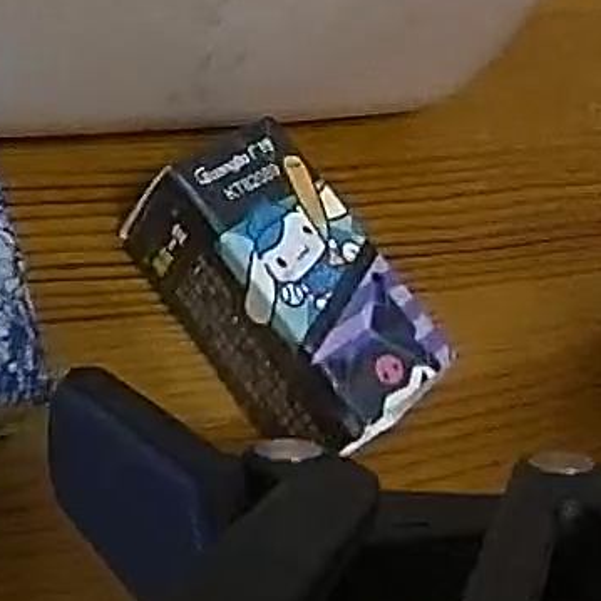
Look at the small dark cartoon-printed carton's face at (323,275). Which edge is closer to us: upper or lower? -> Lower
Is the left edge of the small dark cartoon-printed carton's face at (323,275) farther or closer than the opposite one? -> Closer
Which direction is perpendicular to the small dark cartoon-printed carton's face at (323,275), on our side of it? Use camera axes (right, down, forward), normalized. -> [0.44, -0.50, -0.75]
